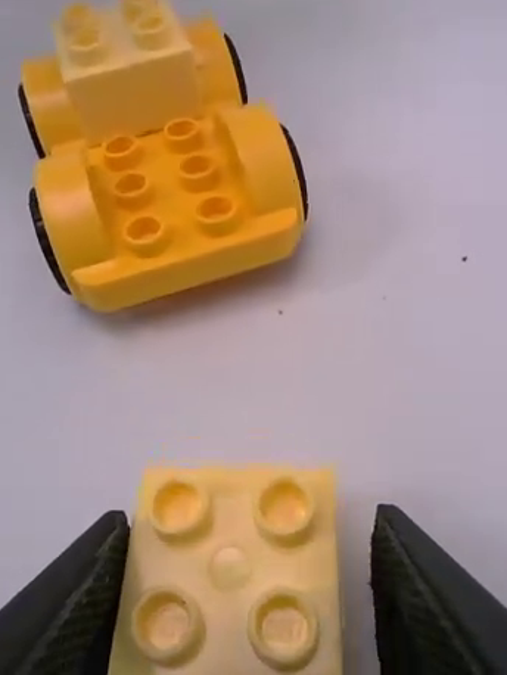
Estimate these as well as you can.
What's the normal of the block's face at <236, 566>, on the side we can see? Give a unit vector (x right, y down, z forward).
(-0.09, -0.57, -0.82)

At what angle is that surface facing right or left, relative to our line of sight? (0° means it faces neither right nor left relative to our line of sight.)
7° left.

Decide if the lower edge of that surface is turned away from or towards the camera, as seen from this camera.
Towards the camera.

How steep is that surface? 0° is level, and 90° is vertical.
1°.

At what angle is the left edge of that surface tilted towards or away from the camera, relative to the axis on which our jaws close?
5° away from the camera.

